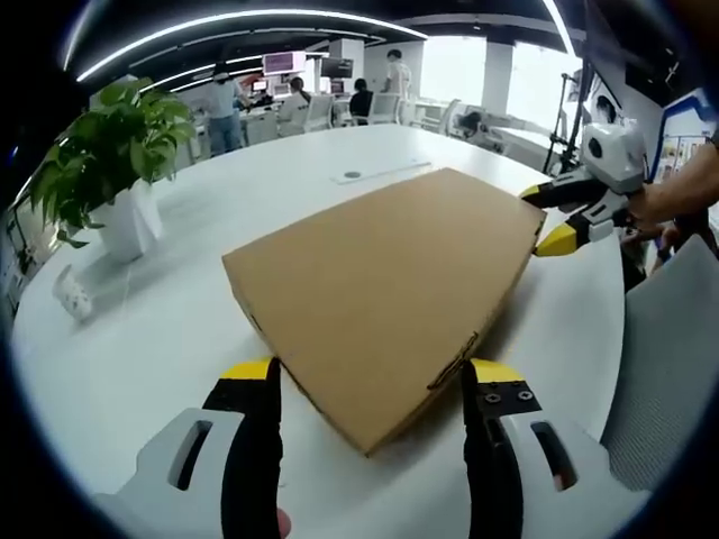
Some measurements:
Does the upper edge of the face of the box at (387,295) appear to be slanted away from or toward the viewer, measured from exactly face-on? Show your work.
Normal (right, down, forward): (0.02, -0.71, -0.70)
Result: away

